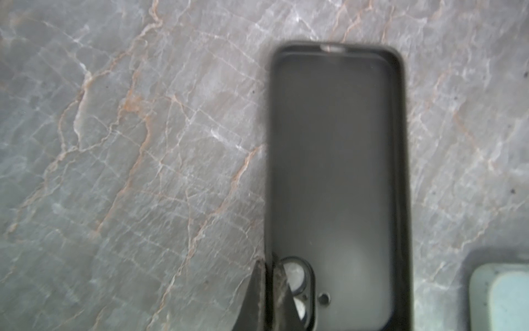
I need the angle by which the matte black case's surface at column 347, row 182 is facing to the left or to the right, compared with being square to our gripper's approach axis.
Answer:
To the right by 1 degree
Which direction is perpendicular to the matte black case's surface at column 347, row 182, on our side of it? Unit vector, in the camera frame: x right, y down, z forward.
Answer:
(0.00, -0.05, -1.00)
